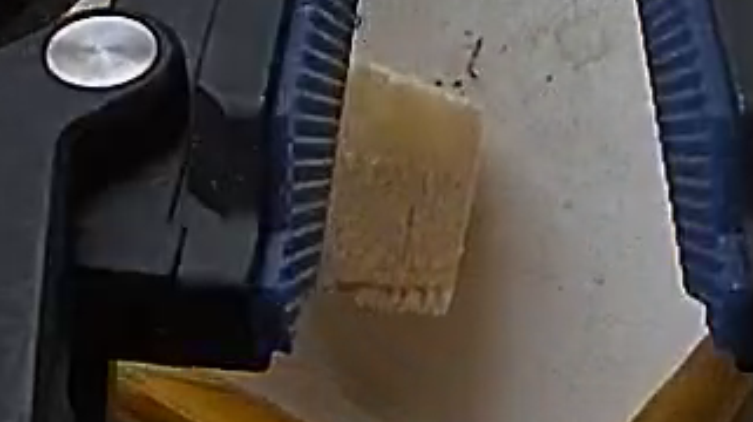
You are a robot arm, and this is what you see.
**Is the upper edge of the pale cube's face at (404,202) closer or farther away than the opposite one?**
Closer.

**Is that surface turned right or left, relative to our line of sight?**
Right.

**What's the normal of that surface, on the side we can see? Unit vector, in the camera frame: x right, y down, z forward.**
x=0.61, y=0.19, z=-0.77

